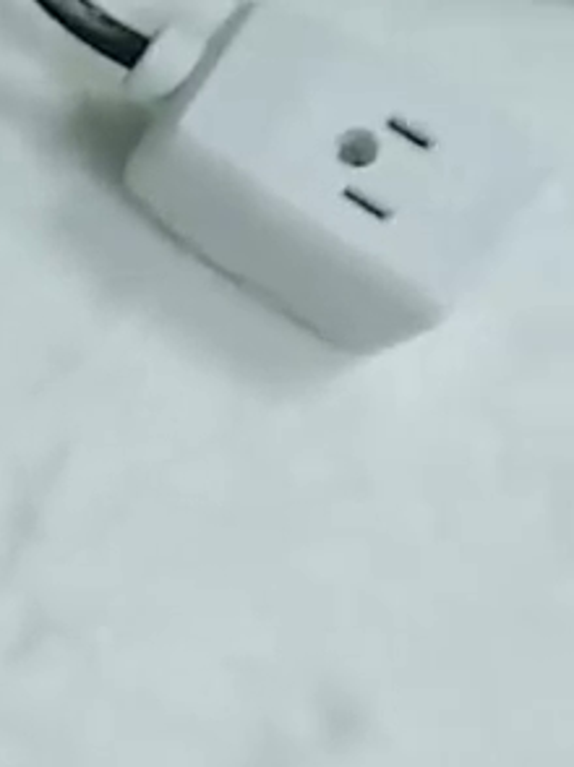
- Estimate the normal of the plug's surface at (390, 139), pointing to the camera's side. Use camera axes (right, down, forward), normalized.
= [0.40, -0.23, -0.89]
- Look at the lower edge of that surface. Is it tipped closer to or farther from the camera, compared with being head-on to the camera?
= Closer.
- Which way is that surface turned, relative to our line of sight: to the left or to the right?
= Right.
